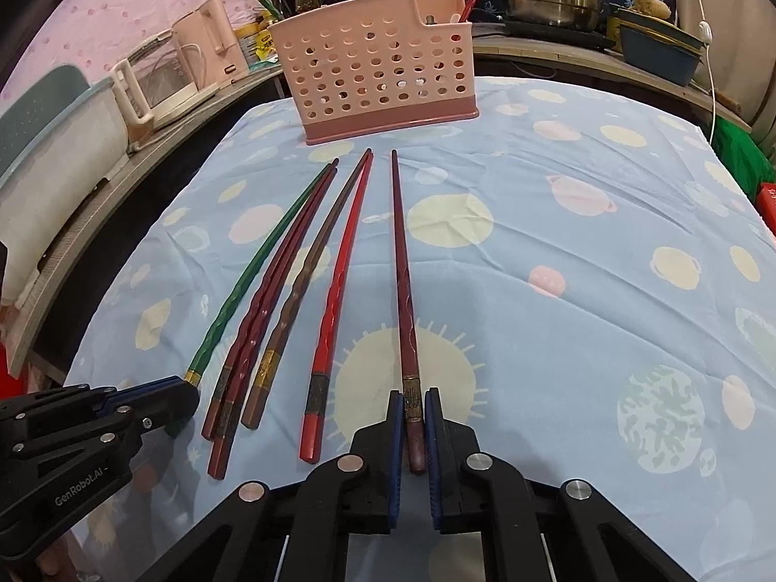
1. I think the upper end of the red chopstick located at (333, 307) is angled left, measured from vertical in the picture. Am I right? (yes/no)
No
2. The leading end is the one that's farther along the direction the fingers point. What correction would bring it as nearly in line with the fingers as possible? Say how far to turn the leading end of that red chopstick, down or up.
Turn it 42 deg down
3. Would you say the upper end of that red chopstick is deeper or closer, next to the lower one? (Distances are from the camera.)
Deeper
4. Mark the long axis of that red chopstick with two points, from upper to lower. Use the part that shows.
(371, 155) and (308, 463)
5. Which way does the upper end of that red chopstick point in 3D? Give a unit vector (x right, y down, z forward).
(0.07, -0.78, 0.62)
